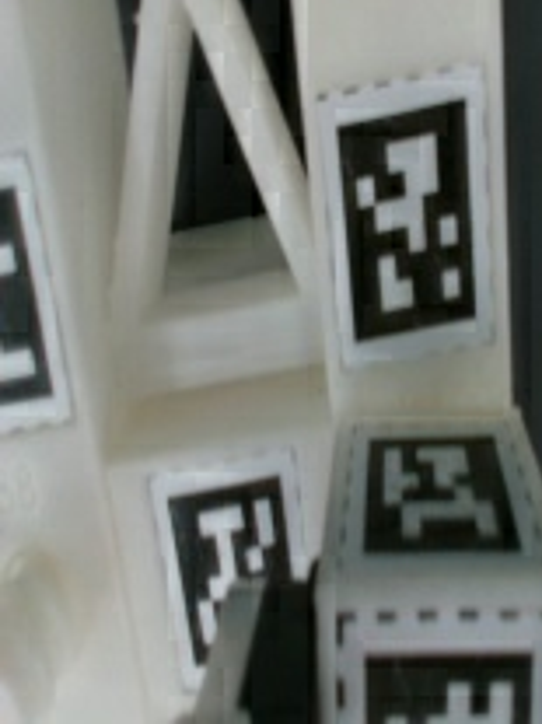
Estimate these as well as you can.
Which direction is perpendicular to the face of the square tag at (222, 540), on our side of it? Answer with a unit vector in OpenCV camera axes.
(-0.20, 0.30, -0.93)
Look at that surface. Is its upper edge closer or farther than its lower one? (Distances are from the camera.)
Closer
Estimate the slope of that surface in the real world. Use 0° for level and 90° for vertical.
4°
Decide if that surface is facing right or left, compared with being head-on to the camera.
Left
